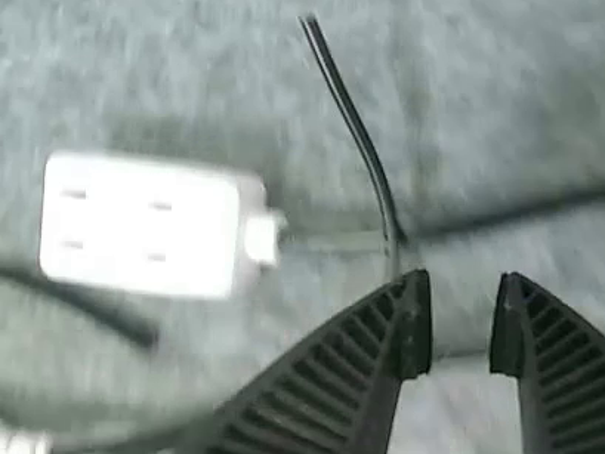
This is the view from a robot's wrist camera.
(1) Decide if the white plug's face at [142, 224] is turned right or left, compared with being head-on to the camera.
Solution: left
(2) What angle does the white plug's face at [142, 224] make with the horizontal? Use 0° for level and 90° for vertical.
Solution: 4°
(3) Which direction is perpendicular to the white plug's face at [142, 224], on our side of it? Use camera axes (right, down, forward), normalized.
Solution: x=-0.35, y=0.03, z=-0.94
